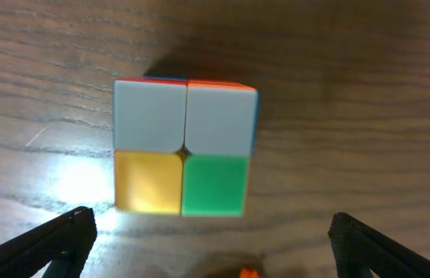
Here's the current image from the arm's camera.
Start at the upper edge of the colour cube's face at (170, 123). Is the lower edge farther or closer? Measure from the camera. Farther.
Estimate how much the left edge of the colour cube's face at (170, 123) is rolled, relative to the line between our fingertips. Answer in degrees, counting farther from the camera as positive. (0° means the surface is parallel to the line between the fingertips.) -4
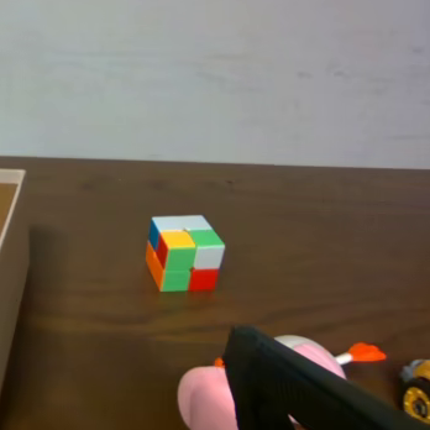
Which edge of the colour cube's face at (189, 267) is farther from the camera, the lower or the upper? The lower edge.
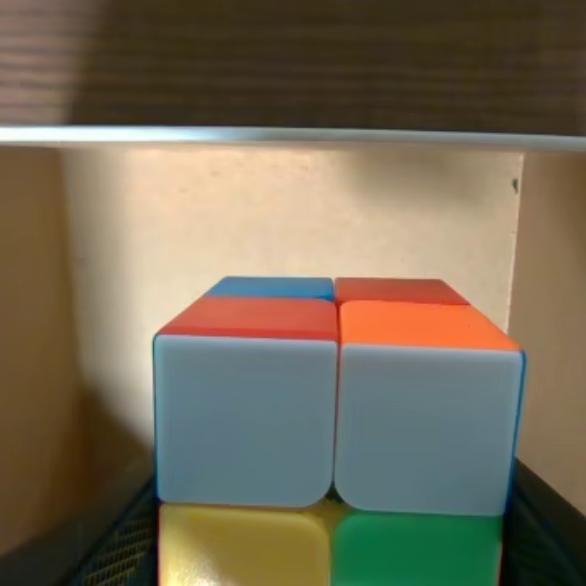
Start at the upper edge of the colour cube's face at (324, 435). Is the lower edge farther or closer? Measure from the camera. Farther.
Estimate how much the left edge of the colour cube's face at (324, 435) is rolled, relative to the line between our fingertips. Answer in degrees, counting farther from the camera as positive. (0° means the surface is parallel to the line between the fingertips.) 0
